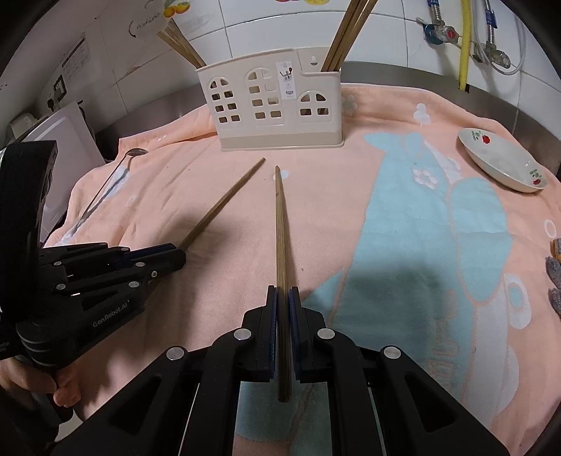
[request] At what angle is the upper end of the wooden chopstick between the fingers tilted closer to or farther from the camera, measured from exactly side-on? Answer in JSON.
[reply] {"direction": "farther", "degrees": 44}
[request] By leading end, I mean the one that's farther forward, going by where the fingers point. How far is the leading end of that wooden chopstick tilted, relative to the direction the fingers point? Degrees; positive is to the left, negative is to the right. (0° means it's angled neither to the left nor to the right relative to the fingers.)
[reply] 1
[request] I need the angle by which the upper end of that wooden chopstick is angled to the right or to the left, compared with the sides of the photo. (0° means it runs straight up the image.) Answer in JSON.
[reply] {"direction": "left", "degrees": 1}
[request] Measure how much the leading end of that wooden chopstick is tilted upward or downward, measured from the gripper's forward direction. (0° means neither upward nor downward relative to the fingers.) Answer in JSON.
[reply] {"direction": "up", "degrees": 32}
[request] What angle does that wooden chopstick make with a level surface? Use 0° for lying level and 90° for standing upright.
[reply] 2°
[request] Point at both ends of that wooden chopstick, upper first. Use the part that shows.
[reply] 279,166 and 285,402
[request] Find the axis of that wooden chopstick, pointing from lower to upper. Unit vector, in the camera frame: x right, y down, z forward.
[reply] [-0.02, -0.69, 0.72]
